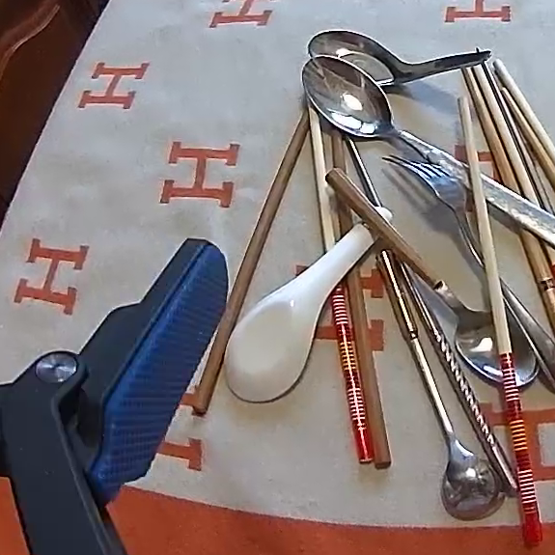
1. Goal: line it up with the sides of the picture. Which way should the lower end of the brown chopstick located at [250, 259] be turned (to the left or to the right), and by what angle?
Turn it right by 21°
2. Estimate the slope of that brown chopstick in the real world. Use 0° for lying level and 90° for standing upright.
0°
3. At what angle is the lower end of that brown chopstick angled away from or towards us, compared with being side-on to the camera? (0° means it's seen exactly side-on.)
Towards by 22°
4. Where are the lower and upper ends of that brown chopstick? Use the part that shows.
[195, 414] and [311, 105]
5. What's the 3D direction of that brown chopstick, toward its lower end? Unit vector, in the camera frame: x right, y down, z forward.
(-0.32, 0.89, -0.33)
